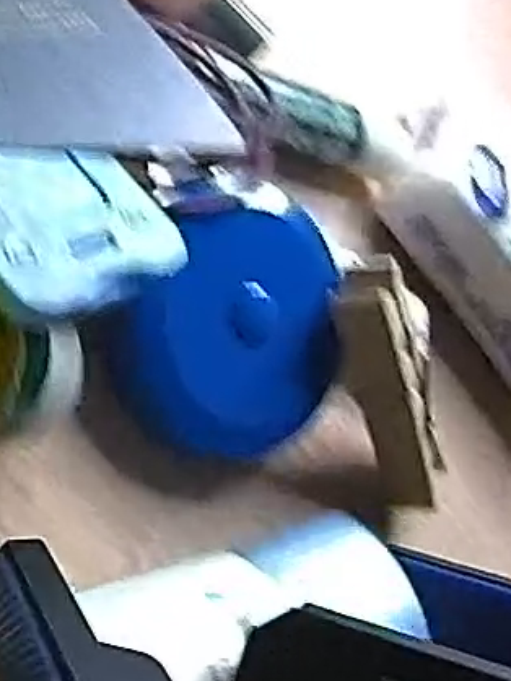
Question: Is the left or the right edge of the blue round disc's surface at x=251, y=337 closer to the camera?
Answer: left

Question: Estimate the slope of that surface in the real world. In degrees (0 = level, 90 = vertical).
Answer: 19°

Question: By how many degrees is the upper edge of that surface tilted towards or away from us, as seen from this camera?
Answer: 4° away

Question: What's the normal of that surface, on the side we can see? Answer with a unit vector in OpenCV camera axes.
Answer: x=0.57, y=-0.06, z=-0.82

